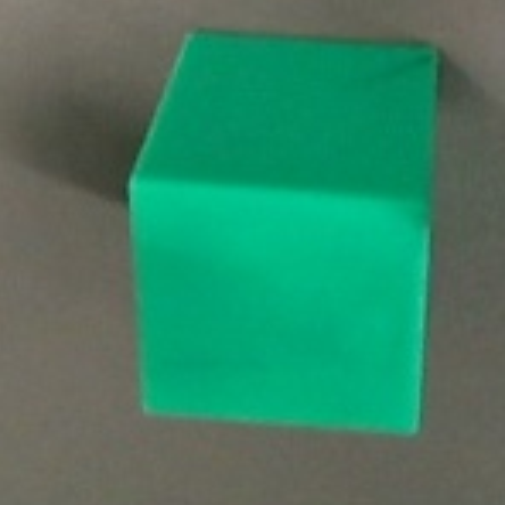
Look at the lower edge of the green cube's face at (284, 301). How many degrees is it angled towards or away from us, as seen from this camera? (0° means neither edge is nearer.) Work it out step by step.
Normal (right, down, forward): x=-0.17, y=0.58, z=-0.80
Result: 38 degrees away
